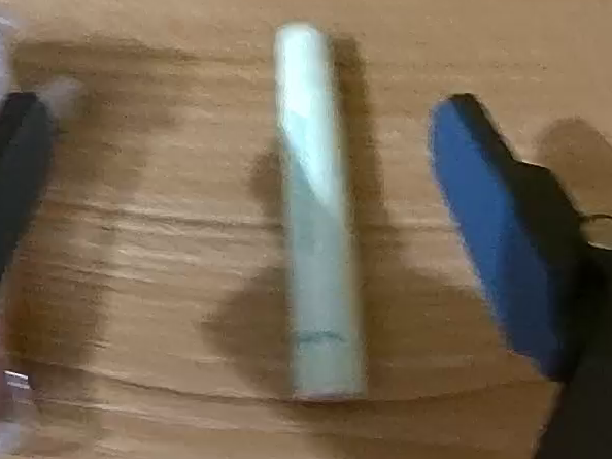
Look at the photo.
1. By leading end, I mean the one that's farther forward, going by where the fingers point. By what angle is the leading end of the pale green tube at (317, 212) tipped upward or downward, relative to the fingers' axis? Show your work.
Ends: upper (302, 22); lower (329, 400)
Axis, lower to upper (right, down, forward): [-0.06, -0.92, 0.39]
Fingers: [-0.09, -0.65, 0.75]
Result: Upward by 27 degrees
